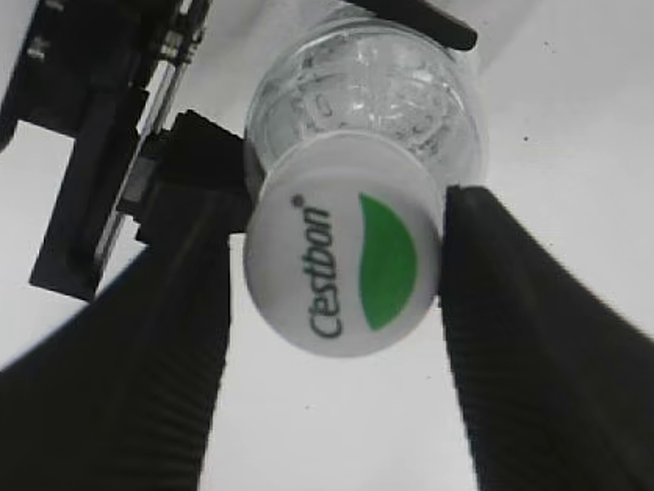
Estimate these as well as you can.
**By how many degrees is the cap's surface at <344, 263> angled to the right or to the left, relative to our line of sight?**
6° to the left

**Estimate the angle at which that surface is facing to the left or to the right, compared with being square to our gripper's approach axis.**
7° to the left

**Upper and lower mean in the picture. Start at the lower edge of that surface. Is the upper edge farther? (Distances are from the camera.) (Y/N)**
N

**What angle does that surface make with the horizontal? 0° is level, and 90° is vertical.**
3°

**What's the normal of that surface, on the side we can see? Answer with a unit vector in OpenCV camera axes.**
[-0.12, 0.34, -0.93]

